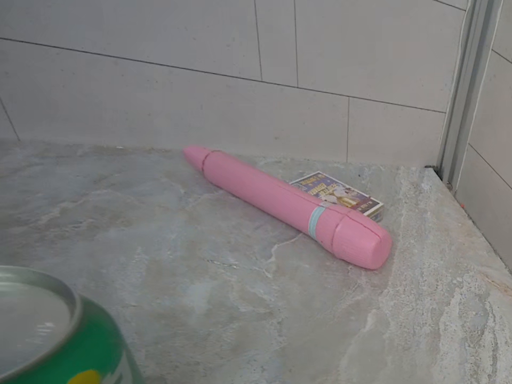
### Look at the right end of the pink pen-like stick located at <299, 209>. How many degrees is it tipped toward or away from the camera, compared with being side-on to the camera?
Toward by 43 degrees.

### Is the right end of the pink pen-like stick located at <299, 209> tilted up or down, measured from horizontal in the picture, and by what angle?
Down by 28 degrees.

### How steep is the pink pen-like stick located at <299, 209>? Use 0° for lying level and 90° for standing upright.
3 degrees.

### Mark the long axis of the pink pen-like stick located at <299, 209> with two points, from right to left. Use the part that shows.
<387, 256> and <184, 148>

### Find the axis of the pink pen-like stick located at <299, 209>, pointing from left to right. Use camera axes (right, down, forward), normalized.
x=0.62, y=0.33, z=-0.72

